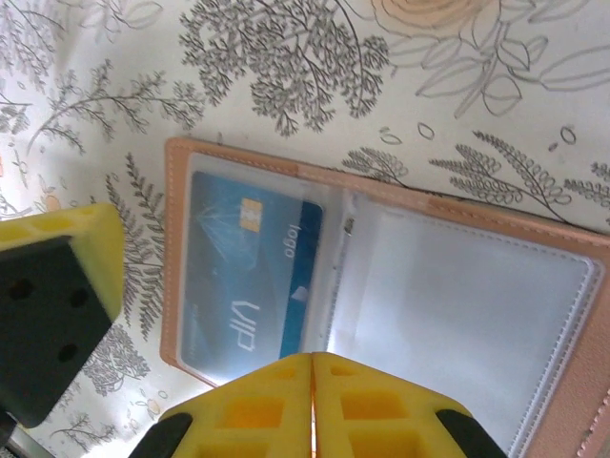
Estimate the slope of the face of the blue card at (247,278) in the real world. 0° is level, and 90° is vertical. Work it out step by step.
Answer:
Normal (right, down, forward): (-0.49, 0.19, -0.85)
Up: (-0.46, 0.20, -0.86)
Result: 2°
